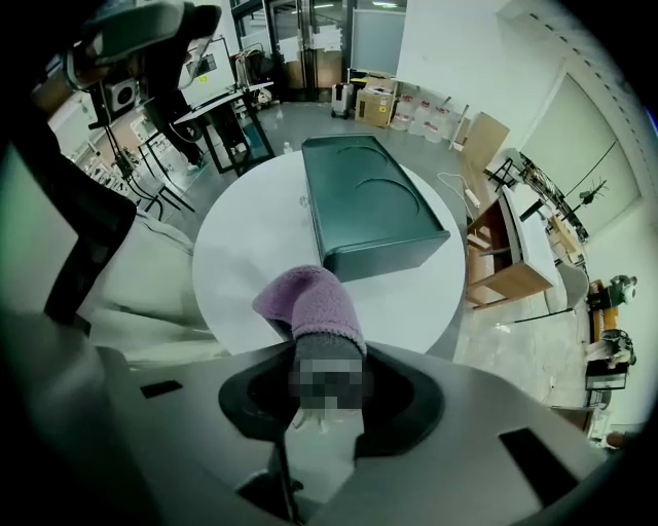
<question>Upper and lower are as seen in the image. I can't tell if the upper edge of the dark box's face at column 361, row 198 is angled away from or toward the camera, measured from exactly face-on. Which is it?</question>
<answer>Away from the camera.</answer>
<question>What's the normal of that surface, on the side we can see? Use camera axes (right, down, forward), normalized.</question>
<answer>[-0.02, -0.42, -0.91]</answer>
